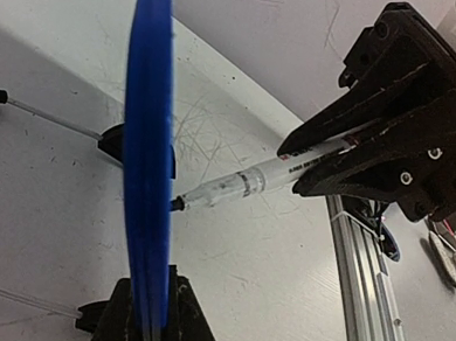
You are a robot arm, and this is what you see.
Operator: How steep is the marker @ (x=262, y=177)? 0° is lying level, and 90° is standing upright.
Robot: 28°
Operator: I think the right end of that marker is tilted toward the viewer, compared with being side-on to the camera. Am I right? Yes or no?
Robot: no
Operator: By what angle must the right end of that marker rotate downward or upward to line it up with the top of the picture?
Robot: turn it 21° down
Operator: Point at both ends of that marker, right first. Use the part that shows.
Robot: (x=352, y=140) and (x=171, y=209)
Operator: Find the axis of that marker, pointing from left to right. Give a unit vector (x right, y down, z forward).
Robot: x=0.83, y=-0.27, z=0.49
